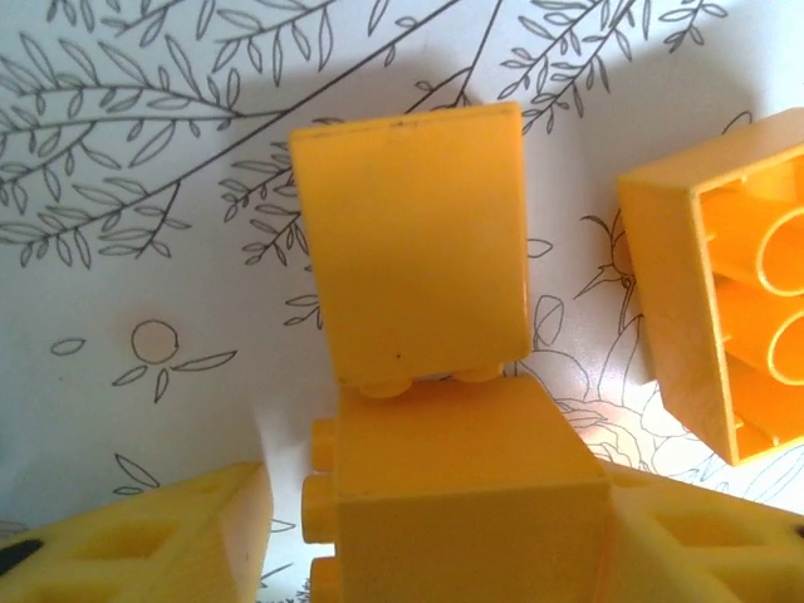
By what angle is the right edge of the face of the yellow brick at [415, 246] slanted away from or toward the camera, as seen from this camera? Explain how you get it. Normal (right, down, forward): x=0.08, y=0.32, z=-0.94
Result: 6 degrees away
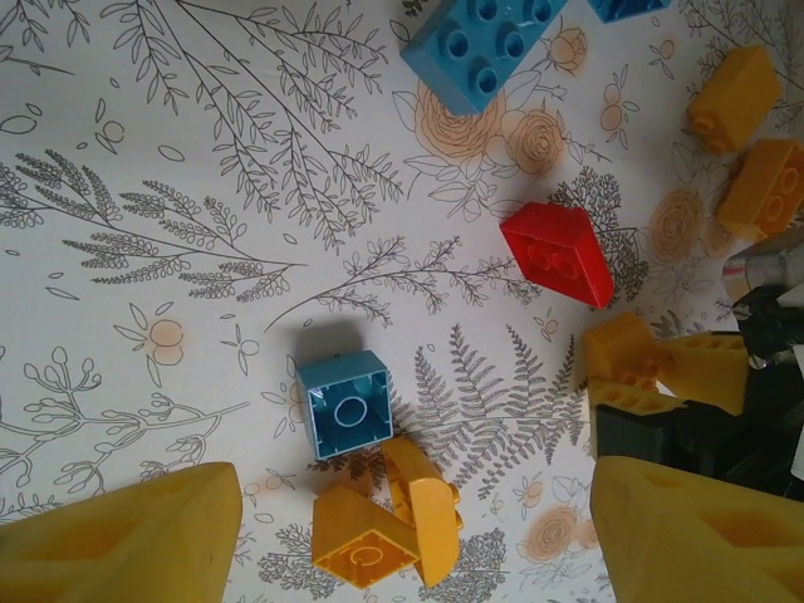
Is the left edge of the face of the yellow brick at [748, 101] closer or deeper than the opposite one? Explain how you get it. Normal (right, down, forward): x=0.39, y=0.27, z=-0.88
Result: closer
